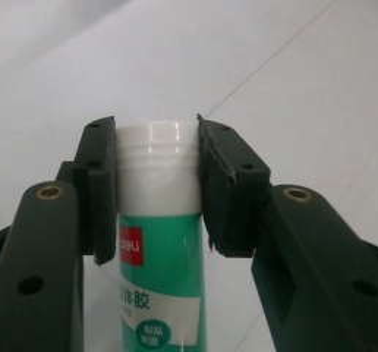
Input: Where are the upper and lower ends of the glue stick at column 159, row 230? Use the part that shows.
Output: column 156, row 122 and column 163, row 351
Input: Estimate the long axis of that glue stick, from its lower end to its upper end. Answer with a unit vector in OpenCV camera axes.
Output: x=-0.04, y=-1.00, z=0.04
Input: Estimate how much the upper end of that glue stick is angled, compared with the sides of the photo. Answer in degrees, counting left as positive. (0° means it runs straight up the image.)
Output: 2
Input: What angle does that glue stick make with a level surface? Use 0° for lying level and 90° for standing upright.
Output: 17 degrees
